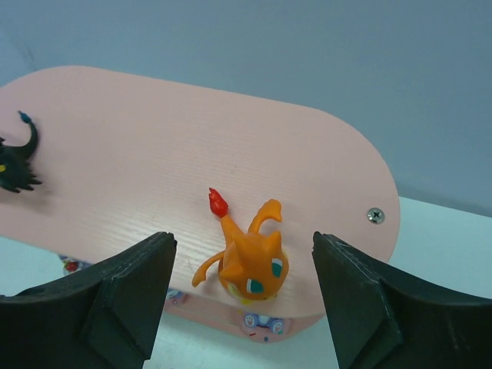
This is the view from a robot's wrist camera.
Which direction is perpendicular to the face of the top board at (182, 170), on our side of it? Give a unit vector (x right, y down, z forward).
[-0.04, -0.43, -0.90]
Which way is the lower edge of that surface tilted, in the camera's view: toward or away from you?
Toward
